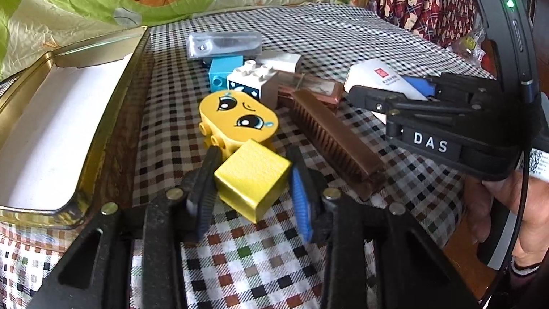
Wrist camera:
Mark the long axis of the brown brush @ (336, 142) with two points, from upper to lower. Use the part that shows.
(291, 95) and (379, 188)
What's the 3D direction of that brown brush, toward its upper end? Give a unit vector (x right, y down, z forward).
[-0.45, -0.68, 0.58]
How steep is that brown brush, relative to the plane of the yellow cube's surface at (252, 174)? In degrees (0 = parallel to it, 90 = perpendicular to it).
8°
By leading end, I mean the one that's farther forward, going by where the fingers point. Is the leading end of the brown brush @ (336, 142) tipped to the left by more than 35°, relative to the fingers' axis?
no
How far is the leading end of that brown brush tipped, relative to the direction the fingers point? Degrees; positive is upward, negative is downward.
17
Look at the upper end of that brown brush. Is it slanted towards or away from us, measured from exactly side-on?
away from us
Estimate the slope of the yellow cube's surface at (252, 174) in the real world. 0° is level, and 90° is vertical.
9°
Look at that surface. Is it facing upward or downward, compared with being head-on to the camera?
upward
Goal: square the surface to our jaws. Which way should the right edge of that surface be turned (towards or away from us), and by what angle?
turn it away from us by 2°
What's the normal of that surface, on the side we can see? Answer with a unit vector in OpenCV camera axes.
[0.06, -0.54, -0.84]
